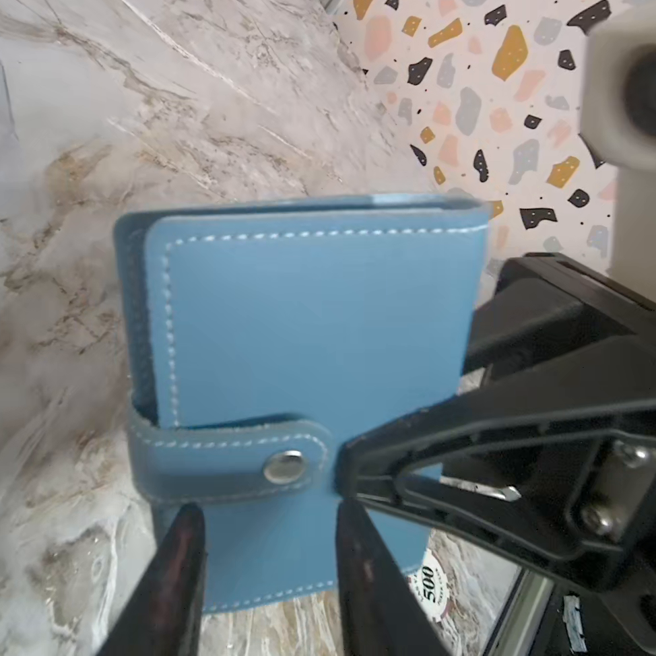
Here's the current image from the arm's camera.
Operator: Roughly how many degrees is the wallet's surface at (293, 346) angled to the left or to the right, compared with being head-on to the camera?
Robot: Right by 16 deg
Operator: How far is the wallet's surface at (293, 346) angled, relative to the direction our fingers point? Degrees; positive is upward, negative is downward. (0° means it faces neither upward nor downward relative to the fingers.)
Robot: 3
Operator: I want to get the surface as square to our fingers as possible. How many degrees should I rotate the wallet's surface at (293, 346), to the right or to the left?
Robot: Turn it left by 10 deg
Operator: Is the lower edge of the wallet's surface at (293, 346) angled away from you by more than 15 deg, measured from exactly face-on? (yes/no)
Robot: Yes
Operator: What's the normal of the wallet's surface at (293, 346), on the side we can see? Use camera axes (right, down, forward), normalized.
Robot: [0.30, 0.49, -0.82]
